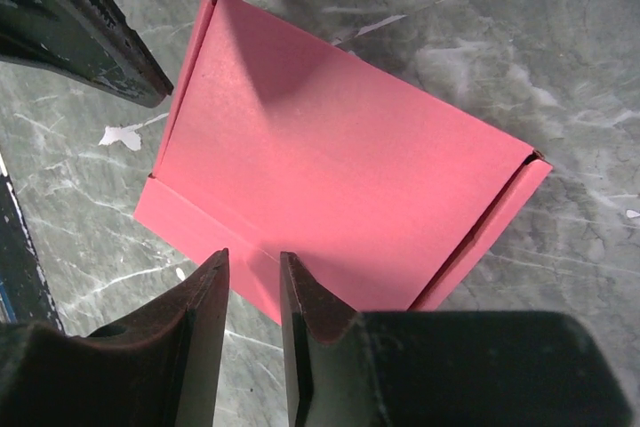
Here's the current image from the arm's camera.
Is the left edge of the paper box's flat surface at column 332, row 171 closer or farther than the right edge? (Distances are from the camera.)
Farther
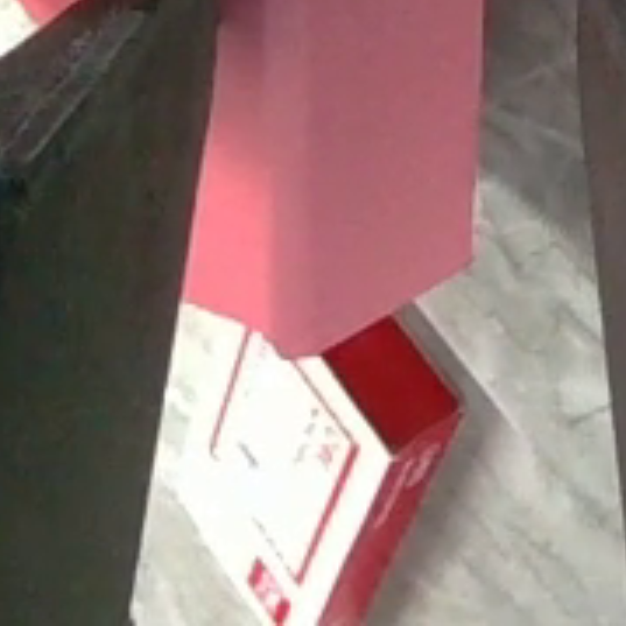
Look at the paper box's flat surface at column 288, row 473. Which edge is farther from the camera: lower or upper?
The lower edge
